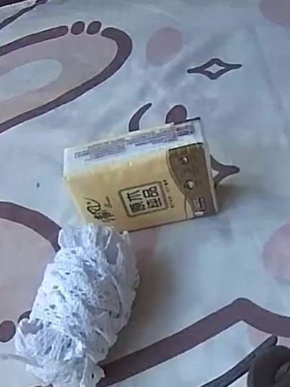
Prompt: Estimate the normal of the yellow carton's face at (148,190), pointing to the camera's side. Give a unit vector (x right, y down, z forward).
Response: [0.08, 0.71, -0.69]

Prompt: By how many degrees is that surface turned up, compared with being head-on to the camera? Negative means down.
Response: -46

